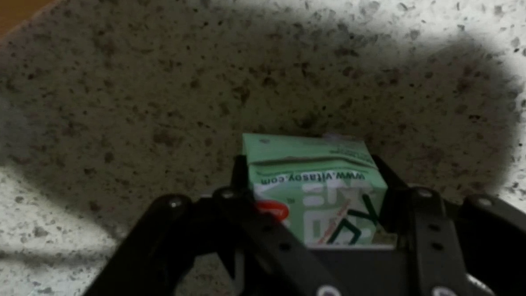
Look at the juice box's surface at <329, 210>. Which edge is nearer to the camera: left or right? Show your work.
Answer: Normal (right, down, forward): (0.09, 0.37, -0.92)
Result: the left edge
